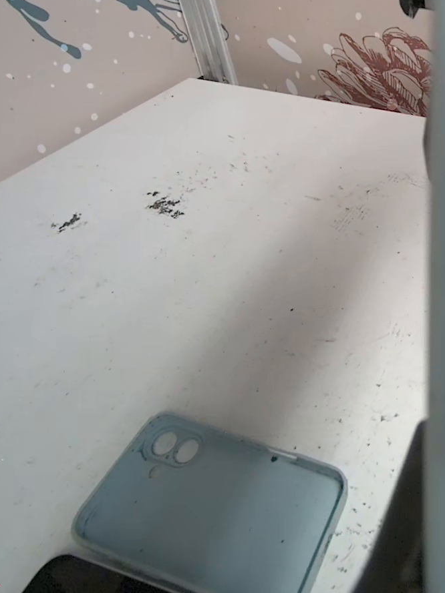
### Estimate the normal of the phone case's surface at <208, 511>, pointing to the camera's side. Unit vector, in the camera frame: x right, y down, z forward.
[-0.28, -0.68, -0.67]

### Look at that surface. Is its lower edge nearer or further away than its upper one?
nearer

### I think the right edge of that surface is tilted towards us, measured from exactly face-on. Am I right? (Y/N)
Y

